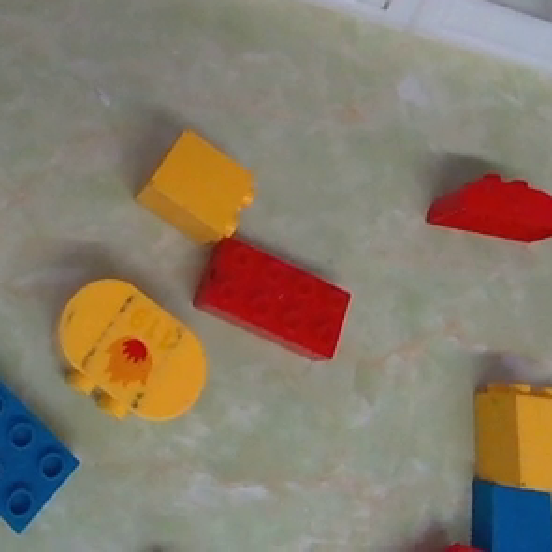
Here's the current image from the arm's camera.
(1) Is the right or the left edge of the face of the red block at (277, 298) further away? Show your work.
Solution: Normal (right, down, forward): x=0.37, y=-0.13, z=-0.92
Result: right
